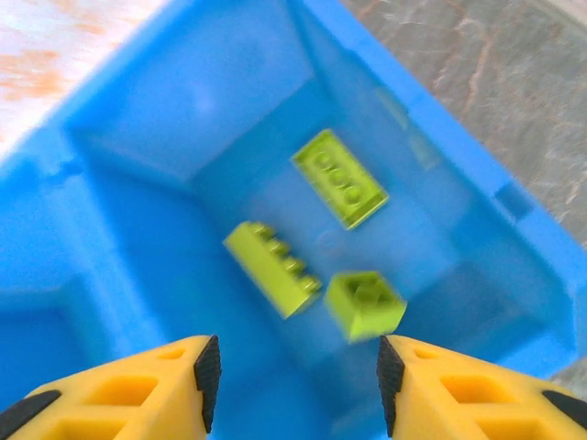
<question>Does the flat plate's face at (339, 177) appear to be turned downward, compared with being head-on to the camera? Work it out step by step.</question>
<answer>Normal (right, down, forward): [-0.33, -0.12, -0.94]
Result: No.</answer>
